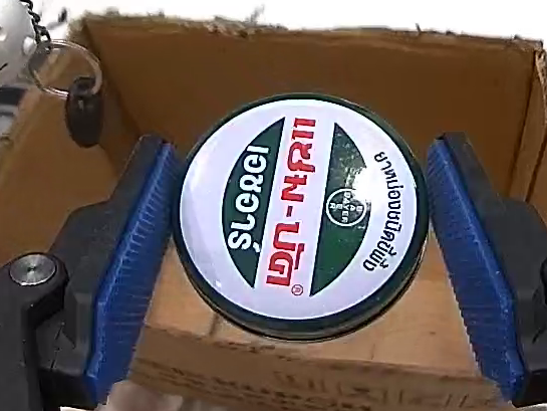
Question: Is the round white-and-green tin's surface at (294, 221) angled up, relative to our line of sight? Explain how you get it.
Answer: Normal (right, down, forward): x=-0.10, y=-0.31, z=-0.95
Result: Yes.

